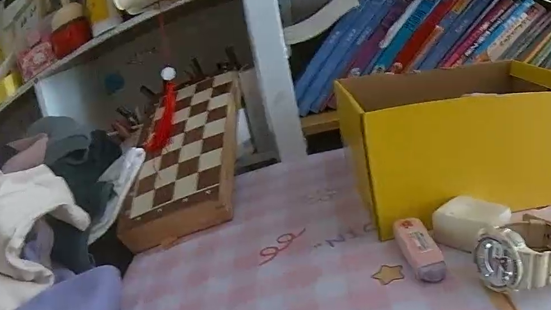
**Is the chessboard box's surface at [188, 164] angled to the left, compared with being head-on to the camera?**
yes

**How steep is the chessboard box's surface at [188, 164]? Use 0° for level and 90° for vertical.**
25°

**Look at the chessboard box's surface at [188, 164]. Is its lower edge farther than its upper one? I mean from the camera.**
no

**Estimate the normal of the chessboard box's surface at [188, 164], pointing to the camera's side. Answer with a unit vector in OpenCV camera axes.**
x=-0.27, y=-0.71, z=-0.65

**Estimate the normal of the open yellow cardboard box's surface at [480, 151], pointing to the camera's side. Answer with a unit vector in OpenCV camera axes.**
x=-0.01, y=0.31, z=-0.95

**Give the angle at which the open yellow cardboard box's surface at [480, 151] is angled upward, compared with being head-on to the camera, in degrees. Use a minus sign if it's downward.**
-21

